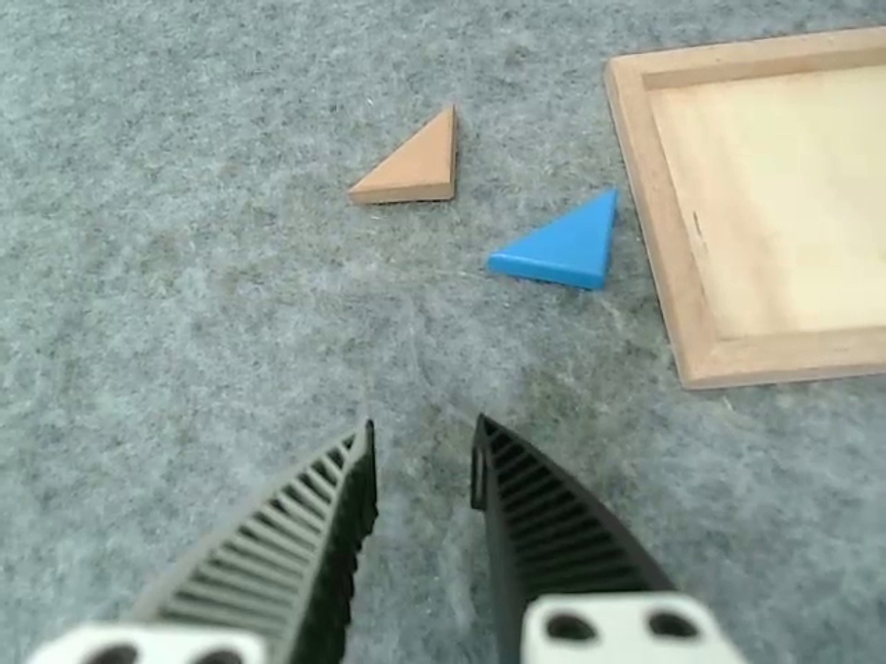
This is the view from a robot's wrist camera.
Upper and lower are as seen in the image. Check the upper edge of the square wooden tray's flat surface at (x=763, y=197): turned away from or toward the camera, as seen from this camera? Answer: away
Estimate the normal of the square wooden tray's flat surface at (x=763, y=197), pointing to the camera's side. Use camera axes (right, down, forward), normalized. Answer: [-0.08, -0.44, -0.90]
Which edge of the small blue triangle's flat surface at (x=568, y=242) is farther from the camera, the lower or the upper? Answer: upper
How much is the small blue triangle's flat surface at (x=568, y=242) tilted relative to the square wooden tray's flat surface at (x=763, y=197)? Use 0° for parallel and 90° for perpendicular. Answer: 1°
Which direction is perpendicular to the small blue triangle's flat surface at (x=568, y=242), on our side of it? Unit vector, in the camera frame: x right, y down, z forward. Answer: [-0.09, -0.45, -0.89]
